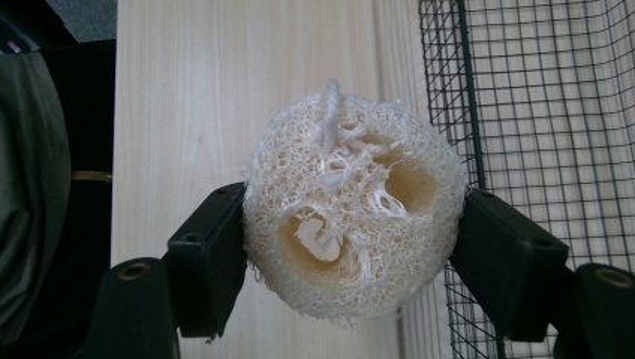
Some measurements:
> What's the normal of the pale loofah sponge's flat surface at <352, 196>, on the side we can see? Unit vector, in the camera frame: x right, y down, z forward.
[0.03, 0.13, -0.99]
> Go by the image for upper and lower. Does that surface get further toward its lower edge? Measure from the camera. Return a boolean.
true
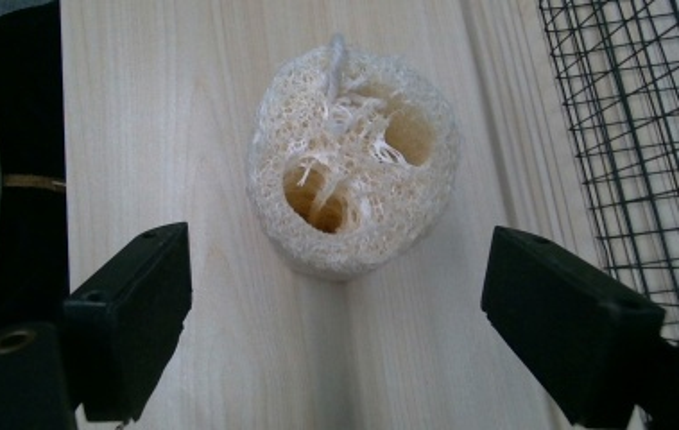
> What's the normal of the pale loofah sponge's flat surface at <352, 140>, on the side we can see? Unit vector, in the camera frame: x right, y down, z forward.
[0.18, -0.04, -0.98]
